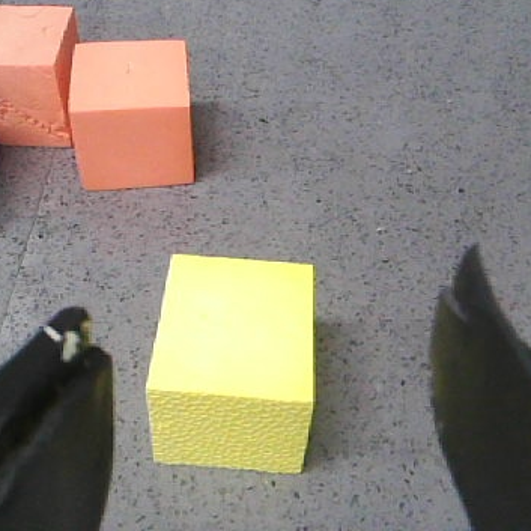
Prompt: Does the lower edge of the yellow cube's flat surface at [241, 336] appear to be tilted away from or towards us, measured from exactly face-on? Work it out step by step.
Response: Normal (right, down, forward): (0.04, -0.62, -0.79)
Result: Towards us.

